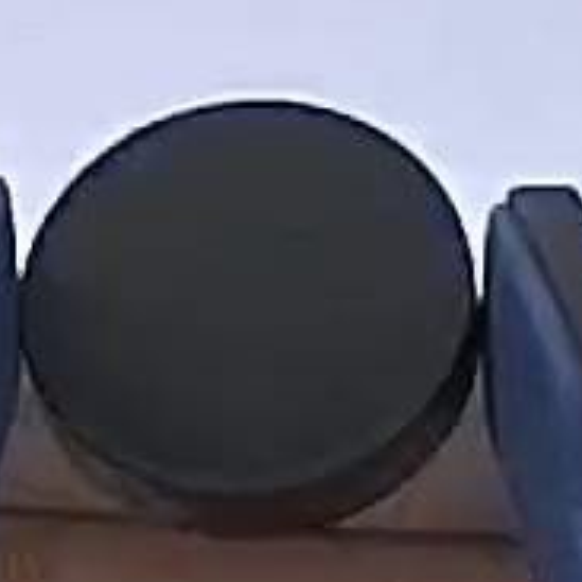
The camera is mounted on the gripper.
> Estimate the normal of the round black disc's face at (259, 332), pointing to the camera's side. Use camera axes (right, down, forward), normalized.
(-0.08, -0.41, -0.91)
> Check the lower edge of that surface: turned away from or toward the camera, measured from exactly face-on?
toward the camera
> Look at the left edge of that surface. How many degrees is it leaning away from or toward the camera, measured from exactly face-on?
6 degrees away from the camera
